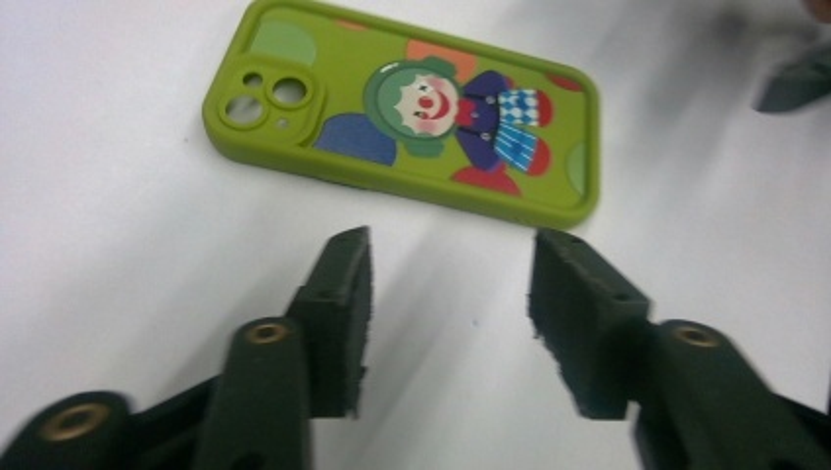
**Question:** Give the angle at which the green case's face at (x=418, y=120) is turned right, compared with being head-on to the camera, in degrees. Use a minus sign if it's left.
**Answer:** 12

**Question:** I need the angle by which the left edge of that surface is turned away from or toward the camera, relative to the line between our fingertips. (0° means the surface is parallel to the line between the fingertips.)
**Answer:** toward by 9°

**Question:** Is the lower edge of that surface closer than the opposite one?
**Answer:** yes

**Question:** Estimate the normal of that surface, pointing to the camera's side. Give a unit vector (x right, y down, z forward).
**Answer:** x=0.16, y=-0.35, z=-0.92

